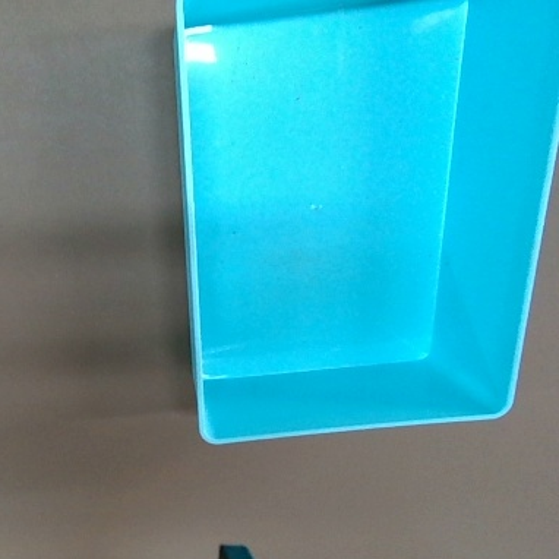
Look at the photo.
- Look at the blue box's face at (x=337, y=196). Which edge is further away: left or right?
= the right edge
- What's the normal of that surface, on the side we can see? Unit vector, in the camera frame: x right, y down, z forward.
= [0.28, 0.22, -0.94]
